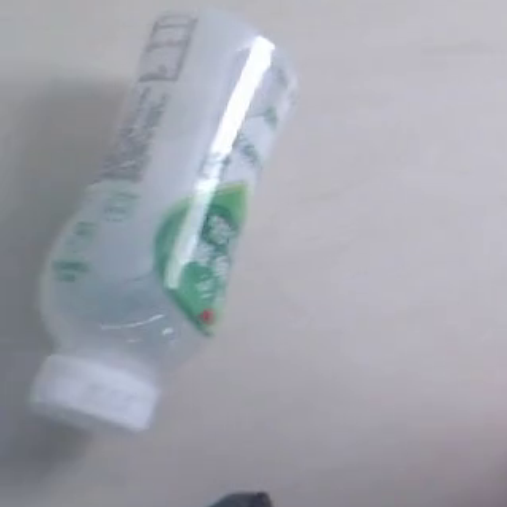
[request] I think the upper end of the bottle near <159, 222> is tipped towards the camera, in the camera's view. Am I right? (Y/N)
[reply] N
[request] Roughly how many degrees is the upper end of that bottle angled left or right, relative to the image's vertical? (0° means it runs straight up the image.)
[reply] right by 20°
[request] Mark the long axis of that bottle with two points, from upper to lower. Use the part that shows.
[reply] <234, 18> and <83, 427>
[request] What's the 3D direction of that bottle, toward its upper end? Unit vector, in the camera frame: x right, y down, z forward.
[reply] (0.29, -0.89, 0.34)
